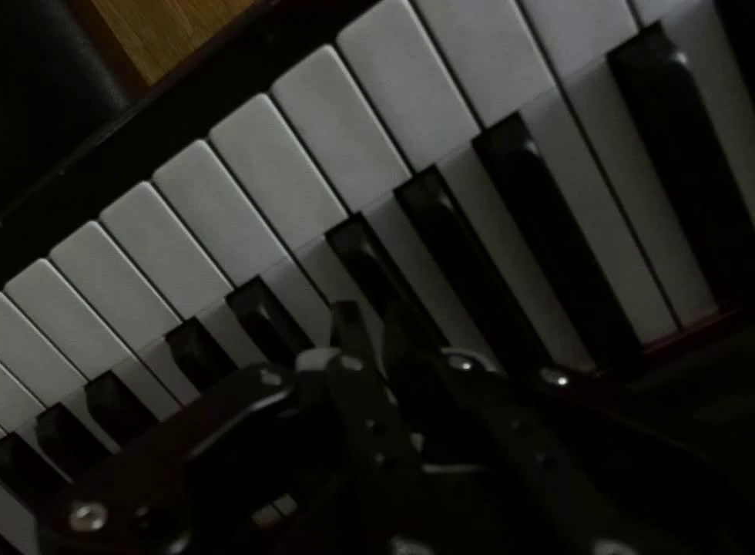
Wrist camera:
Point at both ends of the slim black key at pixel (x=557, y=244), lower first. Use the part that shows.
(x=625, y=372) and (x=494, y=125)

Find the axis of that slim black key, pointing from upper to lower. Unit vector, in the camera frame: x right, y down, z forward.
x=0.50, y=0.73, z=0.46

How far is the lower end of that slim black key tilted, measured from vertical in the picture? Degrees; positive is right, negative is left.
28

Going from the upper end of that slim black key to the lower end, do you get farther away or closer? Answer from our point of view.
Farther away

